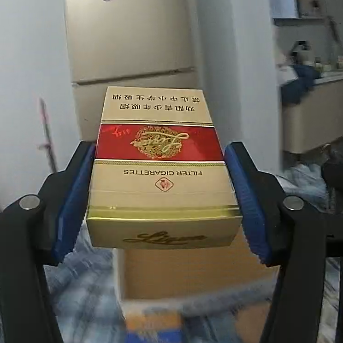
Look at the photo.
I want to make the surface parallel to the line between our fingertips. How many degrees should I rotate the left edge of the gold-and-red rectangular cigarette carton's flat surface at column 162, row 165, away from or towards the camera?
Turn it 2 degrees away from the camera.
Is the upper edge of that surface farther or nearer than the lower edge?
Farther.
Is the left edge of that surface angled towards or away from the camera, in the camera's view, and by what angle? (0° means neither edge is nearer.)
4 degrees towards.
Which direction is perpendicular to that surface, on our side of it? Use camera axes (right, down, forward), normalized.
(0.08, -0.66, -0.74)
